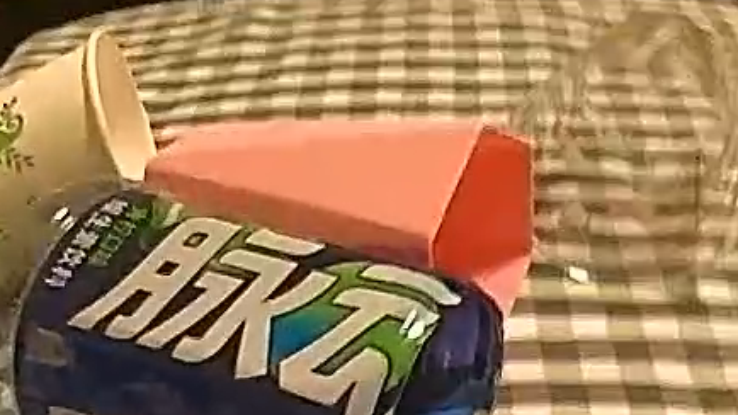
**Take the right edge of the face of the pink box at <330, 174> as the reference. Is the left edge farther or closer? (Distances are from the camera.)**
Farther

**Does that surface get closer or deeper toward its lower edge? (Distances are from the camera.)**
Closer

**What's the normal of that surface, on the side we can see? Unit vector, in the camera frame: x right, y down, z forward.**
[-0.33, -0.63, -0.70]

